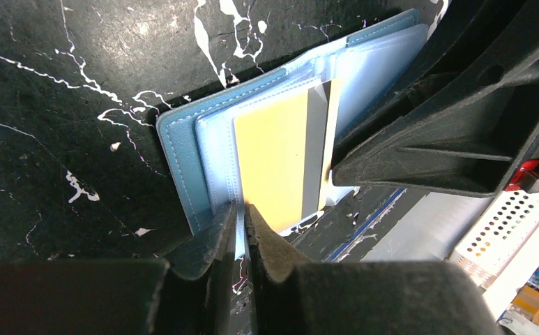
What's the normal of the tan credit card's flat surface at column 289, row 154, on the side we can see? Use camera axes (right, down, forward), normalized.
(0.54, 0.50, -0.68)
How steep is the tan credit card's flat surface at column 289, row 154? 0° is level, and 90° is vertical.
7°
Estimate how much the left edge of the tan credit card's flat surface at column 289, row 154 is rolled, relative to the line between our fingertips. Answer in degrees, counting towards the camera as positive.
28
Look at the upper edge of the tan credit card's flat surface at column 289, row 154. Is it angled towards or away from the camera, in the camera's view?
towards
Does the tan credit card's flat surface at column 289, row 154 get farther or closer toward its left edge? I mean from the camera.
closer
